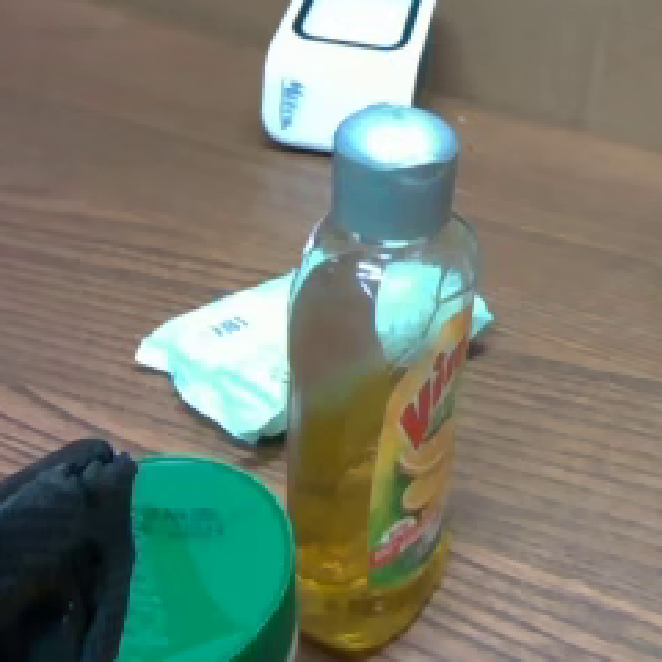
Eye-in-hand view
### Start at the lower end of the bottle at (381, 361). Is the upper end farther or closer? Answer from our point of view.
Closer

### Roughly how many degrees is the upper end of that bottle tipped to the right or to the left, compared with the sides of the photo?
5° to the right

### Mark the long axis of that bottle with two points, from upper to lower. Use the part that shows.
(401, 106) and (358, 650)

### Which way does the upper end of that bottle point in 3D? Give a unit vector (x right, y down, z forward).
x=0.03, y=-0.87, z=-0.49

